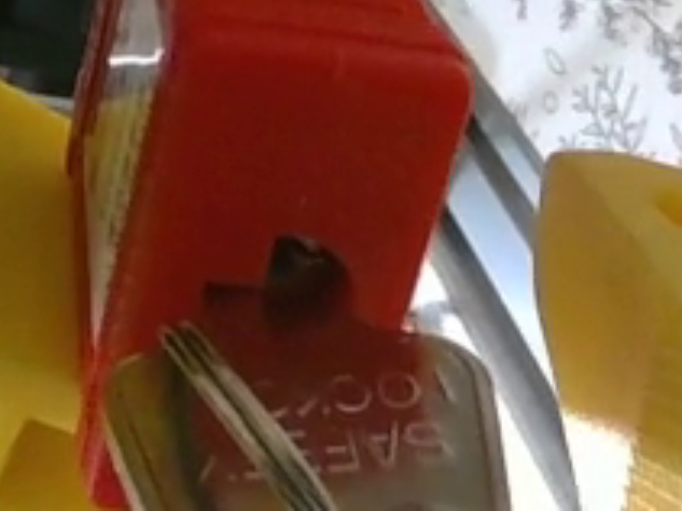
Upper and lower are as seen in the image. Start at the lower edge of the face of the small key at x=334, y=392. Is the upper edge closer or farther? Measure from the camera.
Farther.
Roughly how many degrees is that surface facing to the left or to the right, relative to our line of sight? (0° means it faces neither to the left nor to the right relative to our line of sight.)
5 deg left.
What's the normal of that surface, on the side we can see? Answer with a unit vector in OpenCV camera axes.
(-0.06, -0.80, -0.60)
